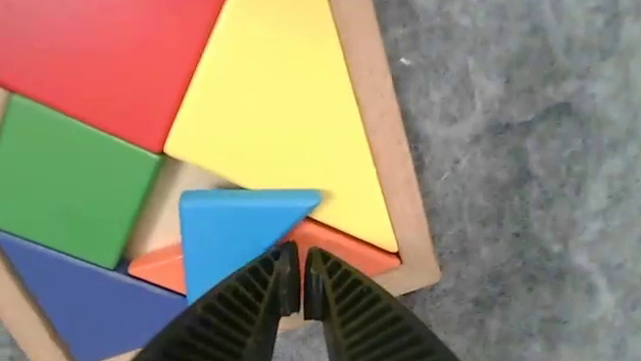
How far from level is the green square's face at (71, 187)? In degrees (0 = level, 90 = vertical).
3 deg.
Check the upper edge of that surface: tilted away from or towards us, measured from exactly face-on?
Towards us.
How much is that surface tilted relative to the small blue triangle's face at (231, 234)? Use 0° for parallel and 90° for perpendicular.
1 deg.
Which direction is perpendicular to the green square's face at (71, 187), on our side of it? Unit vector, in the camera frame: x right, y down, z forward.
[0.03, 0.35, -0.94]
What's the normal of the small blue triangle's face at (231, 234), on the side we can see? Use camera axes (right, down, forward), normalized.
[0.03, 0.33, -0.94]
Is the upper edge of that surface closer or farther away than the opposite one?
Closer.
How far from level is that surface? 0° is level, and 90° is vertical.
2 deg.
